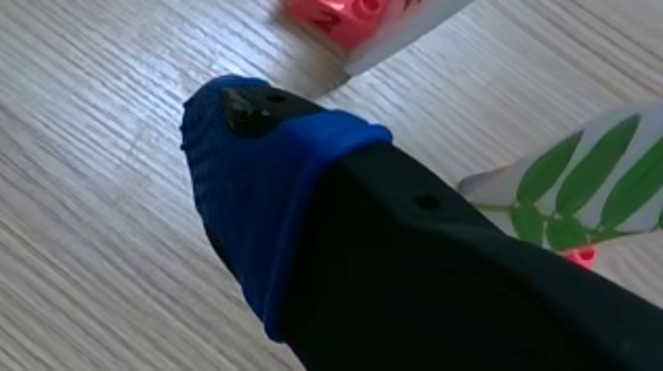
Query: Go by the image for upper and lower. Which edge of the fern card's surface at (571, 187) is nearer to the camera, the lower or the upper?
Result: Lower
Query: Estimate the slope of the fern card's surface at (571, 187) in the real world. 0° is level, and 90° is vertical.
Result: 88 deg
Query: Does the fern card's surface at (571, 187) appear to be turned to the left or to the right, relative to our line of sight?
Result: Left
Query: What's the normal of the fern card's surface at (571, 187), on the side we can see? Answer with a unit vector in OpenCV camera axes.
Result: x=-0.80, y=-0.45, z=-0.40
